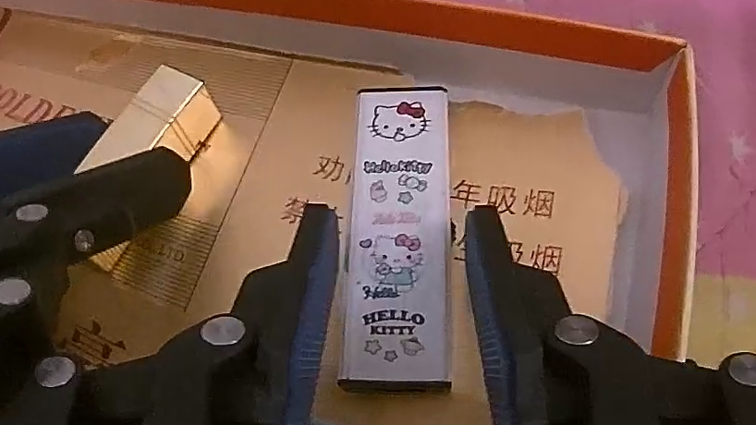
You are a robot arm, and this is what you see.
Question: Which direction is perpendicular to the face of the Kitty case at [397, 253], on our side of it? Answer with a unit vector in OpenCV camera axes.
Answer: (-0.15, -0.39, -0.91)

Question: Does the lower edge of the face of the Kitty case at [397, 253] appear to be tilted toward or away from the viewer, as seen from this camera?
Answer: toward

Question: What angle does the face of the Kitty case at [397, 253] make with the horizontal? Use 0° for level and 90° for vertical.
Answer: 2 degrees

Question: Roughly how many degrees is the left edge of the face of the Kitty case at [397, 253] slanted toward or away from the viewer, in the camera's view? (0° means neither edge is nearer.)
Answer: 7 degrees away

